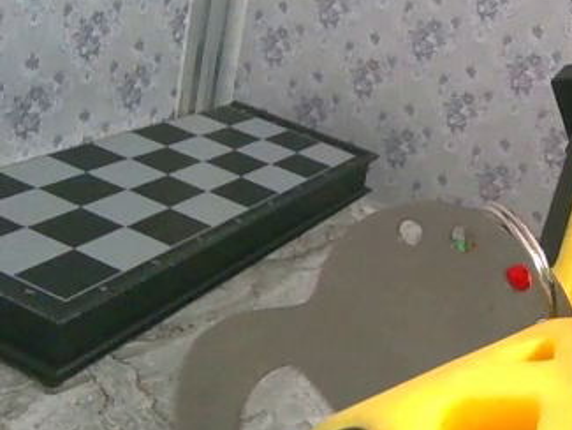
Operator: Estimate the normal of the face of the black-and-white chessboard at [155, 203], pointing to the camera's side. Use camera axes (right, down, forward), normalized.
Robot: [0.13, -0.87, -0.48]
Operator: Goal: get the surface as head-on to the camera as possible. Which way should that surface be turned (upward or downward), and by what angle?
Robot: turn it 61° down
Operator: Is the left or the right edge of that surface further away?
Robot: right
